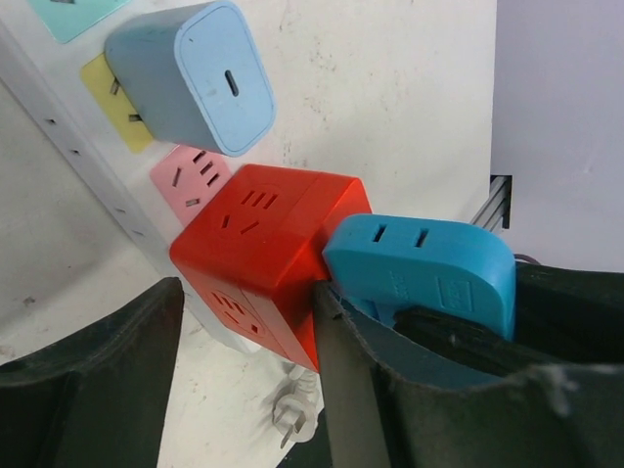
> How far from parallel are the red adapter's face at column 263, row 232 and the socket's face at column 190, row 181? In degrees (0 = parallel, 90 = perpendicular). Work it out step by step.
Normal (right, down, forward): (-0.29, -0.68, -0.67)
Other normal: (0.76, 0.18, -0.62)
Result: 86 degrees.
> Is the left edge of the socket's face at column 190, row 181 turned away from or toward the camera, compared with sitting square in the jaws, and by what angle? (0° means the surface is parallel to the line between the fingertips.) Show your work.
Normal (right, down, forward): (0.76, 0.18, -0.62)
Line between the fingertips: (0.99, 0.01, 0.11)
Result: 44 degrees toward.
